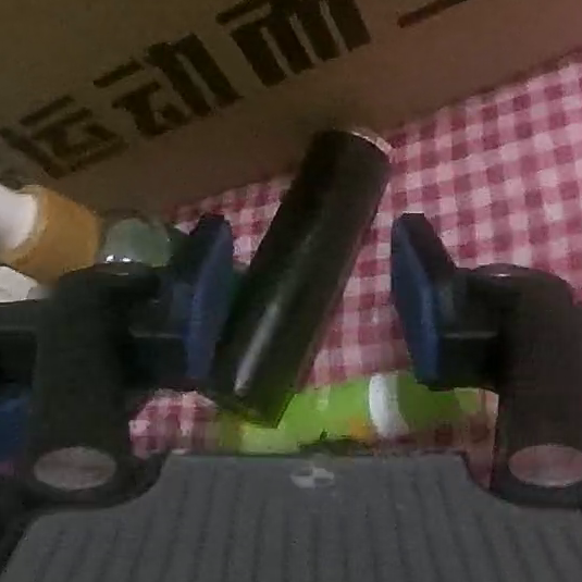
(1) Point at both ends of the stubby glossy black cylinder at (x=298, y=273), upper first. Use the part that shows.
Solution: (x=358, y=131) and (x=237, y=413)
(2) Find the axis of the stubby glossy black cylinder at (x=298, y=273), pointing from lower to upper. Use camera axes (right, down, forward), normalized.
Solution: x=0.37, y=-0.87, z=0.33
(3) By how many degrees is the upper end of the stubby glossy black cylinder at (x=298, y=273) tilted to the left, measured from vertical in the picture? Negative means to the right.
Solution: -23
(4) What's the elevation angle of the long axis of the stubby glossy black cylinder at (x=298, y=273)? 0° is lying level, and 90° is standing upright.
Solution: 12°.
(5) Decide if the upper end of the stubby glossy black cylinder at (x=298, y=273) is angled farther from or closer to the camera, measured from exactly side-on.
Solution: Farther.
